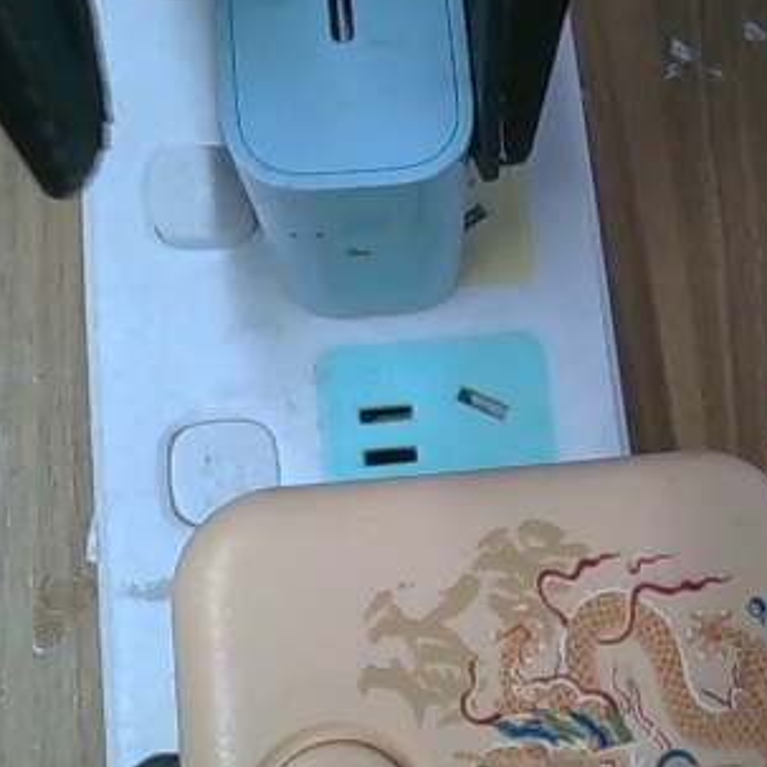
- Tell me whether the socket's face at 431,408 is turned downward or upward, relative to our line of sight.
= Up.
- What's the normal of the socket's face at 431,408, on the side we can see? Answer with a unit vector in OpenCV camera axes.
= x=-0.01, y=-0.27, z=-0.96
